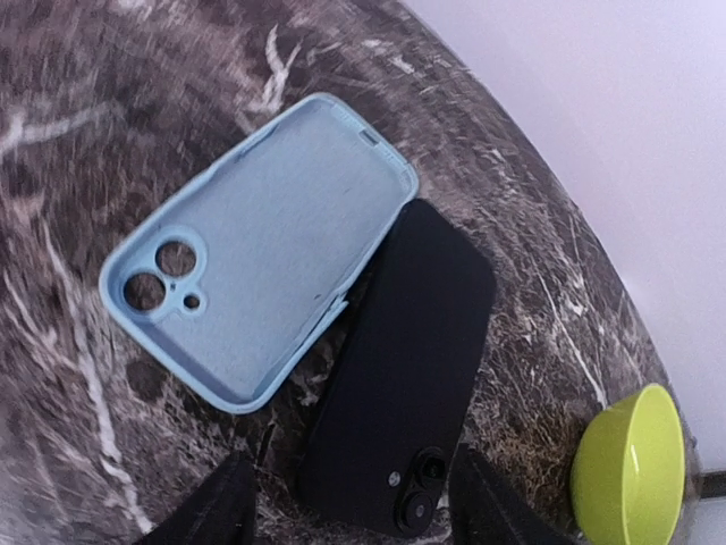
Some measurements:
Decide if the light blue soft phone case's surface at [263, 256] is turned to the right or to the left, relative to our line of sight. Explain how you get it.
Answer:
Normal (right, down, forward): x=0.46, y=-0.33, z=-0.82
Result: Right
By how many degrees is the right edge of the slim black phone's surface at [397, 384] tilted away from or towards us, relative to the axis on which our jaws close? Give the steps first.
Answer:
Normal (right, down, forward): x=0.55, y=-0.27, z=-0.79
Line between the fingertips: x=1.00, y=-0.01, z=0.02
Result: 32 degrees away
